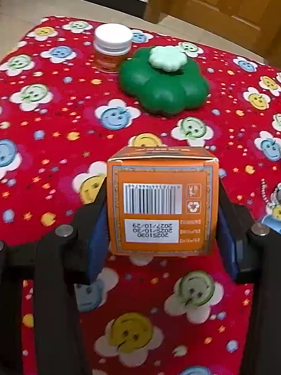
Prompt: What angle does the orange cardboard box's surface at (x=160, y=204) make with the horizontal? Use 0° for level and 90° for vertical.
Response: 40 deg

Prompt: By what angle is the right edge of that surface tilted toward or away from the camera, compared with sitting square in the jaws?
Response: 0 deg

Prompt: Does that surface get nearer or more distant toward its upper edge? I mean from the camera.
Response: nearer

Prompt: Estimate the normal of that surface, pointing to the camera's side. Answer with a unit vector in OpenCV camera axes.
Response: (-0.10, 0.21, -0.97)

